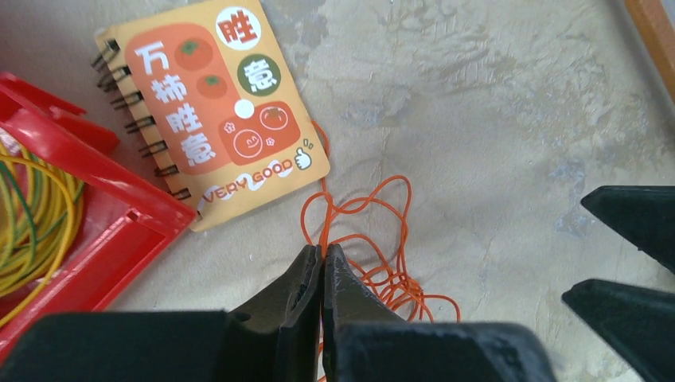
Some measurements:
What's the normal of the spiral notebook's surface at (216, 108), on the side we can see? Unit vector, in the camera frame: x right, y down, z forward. [0.28, 0.01, -0.96]
